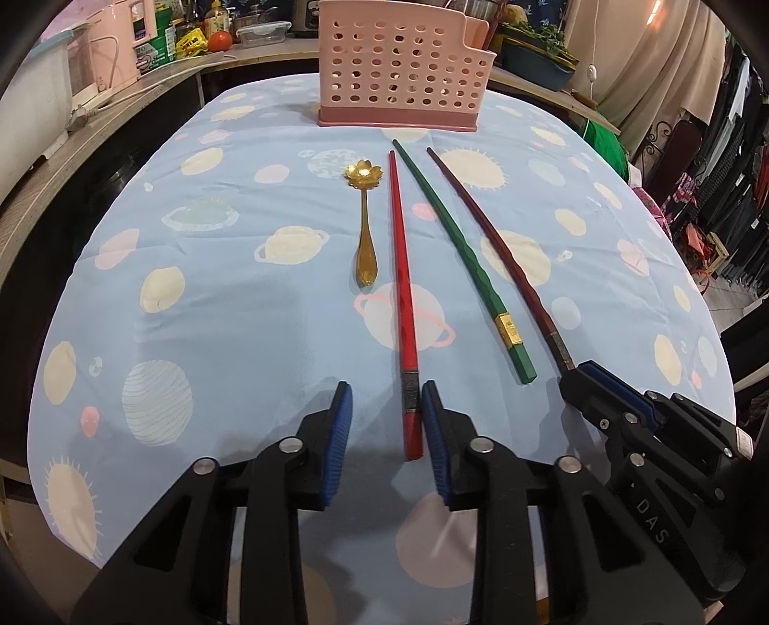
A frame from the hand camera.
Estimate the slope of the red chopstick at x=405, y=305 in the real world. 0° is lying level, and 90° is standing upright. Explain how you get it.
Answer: Ends: upper x=391, y=150; lower x=414, y=459
Axis, lower to upper (right, down, forward): [-0.03, -0.86, 0.51]
Up: [0.09, -0.51, -0.85]
Result: 0 degrees
